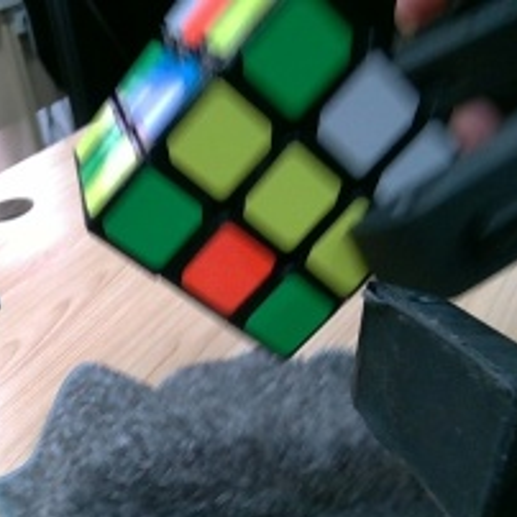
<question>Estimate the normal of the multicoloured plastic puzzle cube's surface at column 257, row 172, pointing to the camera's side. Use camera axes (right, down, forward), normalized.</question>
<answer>(0.26, 0.46, -0.85)</answer>
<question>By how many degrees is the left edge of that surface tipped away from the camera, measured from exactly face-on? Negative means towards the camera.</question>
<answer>-16</answer>
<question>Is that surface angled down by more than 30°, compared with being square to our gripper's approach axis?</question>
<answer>no</answer>
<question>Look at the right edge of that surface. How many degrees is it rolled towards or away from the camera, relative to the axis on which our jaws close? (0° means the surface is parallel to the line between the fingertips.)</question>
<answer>3° away from the camera</answer>
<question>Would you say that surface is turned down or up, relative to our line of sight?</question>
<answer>down</answer>
